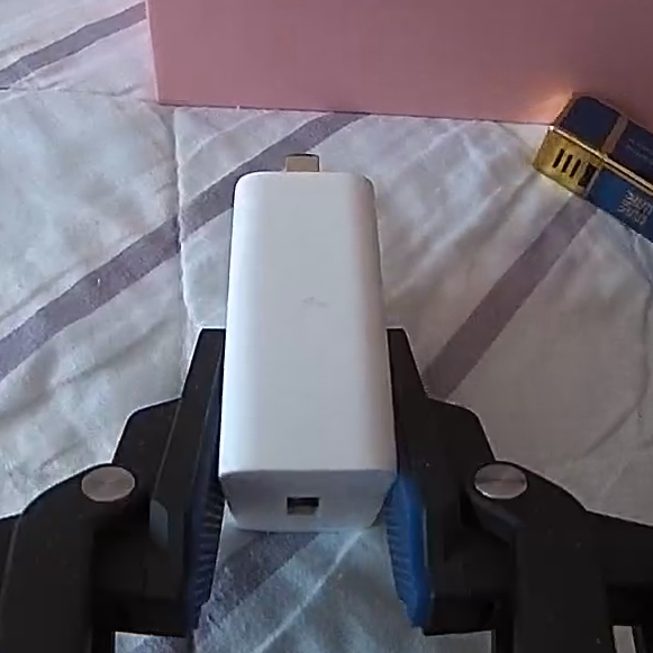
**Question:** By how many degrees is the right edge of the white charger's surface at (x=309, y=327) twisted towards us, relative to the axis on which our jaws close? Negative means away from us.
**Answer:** 0

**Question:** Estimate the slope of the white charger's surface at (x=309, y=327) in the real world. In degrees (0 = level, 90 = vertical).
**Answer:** 4 degrees

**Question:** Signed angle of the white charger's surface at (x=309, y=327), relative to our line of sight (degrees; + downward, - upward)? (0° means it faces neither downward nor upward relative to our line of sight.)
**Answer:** -28

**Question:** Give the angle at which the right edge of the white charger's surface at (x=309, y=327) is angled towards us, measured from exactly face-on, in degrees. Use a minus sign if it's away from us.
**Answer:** -2

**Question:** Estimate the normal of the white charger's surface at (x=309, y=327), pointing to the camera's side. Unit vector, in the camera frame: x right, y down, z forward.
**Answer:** [0.05, -0.46, -0.88]

